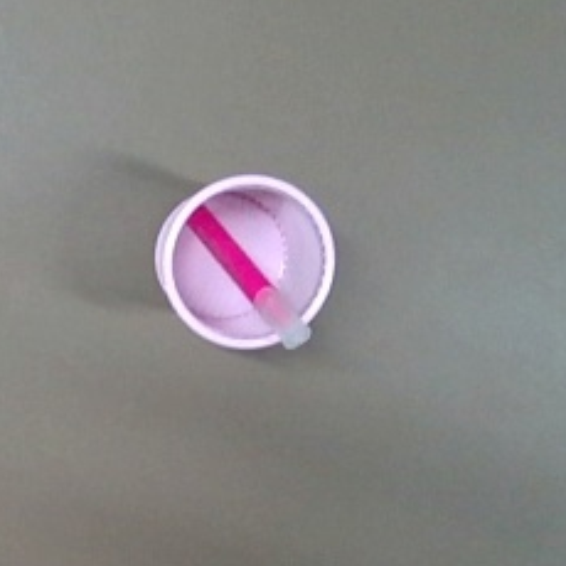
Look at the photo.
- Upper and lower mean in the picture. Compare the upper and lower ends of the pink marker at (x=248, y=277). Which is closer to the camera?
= the lower end
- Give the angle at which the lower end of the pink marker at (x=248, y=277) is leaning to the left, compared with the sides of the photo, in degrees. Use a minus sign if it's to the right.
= -40
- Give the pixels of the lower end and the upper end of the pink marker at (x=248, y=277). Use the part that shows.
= (x=303, y=343) and (x=193, y=211)
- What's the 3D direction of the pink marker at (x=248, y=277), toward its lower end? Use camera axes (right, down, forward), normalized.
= x=0.47, y=0.54, z=-0.70
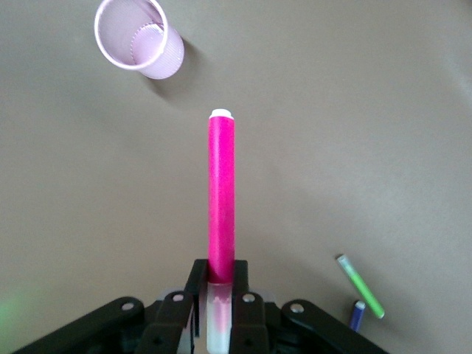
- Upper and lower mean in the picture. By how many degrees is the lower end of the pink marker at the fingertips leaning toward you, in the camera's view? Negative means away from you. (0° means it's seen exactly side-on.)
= 4
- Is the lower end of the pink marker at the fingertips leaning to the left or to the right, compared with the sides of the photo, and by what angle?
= 0°
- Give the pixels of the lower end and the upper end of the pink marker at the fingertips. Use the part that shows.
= (x=222, y=283) and (x=220, y=109)
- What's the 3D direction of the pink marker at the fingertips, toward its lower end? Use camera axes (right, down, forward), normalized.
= x=0.01, y=0.99, z=-0.13
